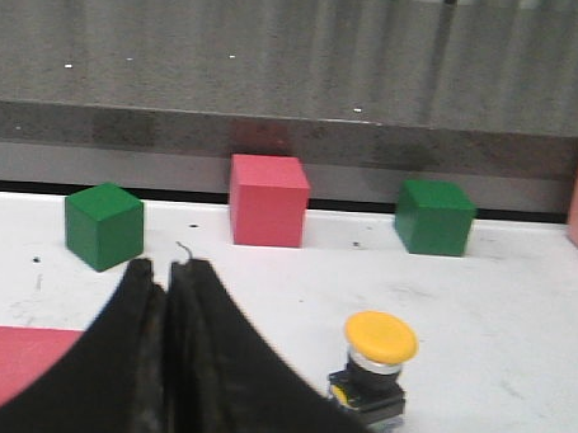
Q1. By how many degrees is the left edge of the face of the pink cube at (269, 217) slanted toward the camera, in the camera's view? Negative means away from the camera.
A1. 7

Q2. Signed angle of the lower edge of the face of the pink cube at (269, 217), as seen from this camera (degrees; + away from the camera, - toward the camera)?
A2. 32

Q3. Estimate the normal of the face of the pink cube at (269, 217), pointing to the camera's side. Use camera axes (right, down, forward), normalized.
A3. x=0.13, y=0.52, z=-0.84

